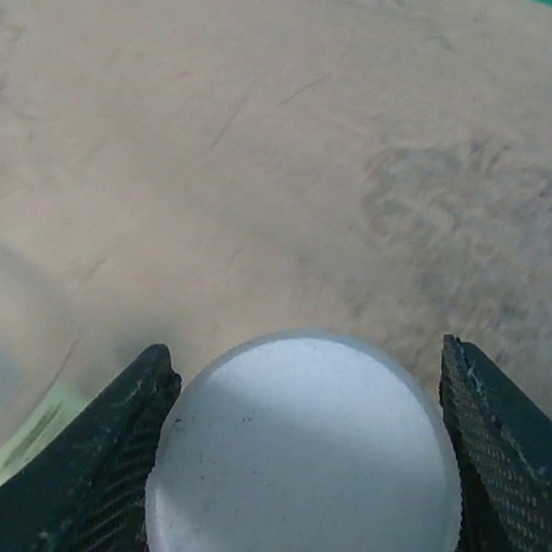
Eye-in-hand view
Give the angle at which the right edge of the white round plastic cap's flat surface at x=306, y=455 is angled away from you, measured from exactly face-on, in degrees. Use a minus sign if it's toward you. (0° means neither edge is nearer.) -5
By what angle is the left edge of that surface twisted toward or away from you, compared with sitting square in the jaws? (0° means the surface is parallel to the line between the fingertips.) 4 degrees away from me
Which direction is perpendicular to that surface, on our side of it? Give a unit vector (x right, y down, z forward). x=-0.13, y=-0.37, z=-0.92
